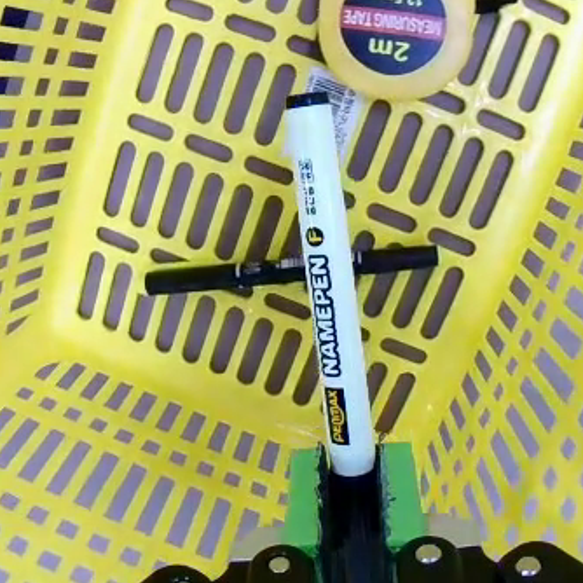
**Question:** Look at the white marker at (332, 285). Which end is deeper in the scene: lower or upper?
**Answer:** Lower.

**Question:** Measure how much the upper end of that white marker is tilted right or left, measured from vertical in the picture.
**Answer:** 7° left.

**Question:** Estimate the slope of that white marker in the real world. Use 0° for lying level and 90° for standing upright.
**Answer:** 1°.

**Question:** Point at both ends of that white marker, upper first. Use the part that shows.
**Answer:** (308, 94) and (354, 476)

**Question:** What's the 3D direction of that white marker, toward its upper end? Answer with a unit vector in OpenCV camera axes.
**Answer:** (-0.13, -0.96, -0.26)

